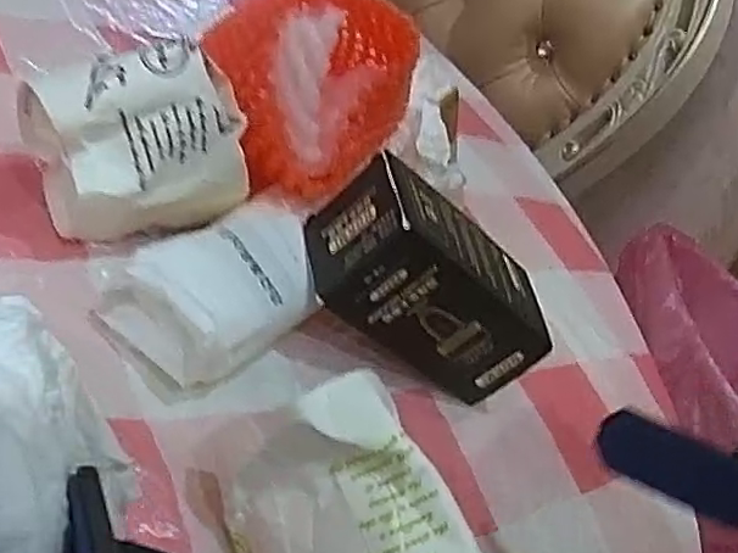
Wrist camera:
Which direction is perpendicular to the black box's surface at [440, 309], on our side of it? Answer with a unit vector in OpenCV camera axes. x=0.15, y=0.68, z=-0.72
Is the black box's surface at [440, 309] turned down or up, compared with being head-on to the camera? down
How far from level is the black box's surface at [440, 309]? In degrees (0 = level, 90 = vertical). 89 degrees
